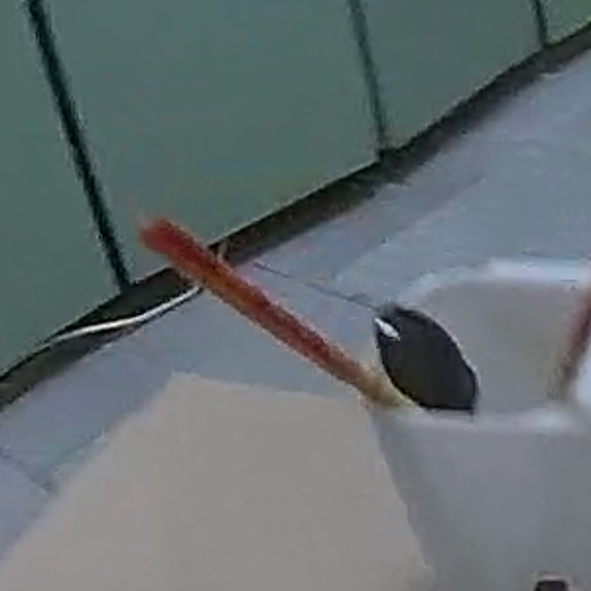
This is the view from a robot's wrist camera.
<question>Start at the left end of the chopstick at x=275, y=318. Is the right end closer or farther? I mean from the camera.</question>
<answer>Farther.</answer>
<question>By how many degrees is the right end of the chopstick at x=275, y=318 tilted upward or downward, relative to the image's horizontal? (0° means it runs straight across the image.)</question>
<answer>35 degrees down.</answer>
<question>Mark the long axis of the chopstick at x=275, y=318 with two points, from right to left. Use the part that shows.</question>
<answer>x=407, y=411 and x=144, y=224</answer>
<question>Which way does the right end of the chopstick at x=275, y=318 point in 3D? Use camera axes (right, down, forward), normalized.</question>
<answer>x=0.69, y=0.50, z=0.52</answer>
